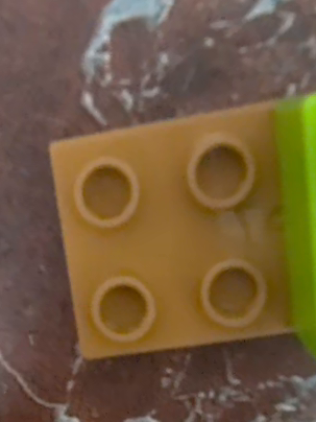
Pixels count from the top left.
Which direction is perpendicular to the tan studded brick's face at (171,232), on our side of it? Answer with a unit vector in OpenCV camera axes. x=0.00, y=0.07, z=-1.00
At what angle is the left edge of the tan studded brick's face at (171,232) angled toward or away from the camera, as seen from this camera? Toward the camera by 1 degree.
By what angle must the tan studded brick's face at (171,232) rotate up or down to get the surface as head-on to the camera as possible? Turn it up by 6 degrees.
